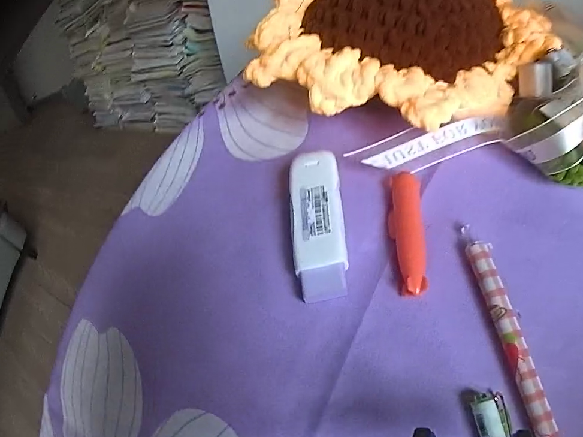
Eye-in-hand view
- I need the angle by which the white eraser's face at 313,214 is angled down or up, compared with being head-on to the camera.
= Up by 33°.
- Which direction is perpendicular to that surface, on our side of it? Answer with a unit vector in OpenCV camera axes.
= (-0.20, -0.52, -0.83)
